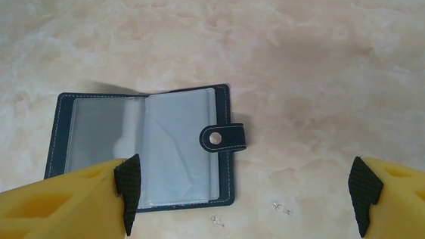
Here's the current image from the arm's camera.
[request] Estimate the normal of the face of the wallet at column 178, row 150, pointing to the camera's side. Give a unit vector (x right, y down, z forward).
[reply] (-0.26, -0.24, -0.93)
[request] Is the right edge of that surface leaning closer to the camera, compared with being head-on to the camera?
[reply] yes
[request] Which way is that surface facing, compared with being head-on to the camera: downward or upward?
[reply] up
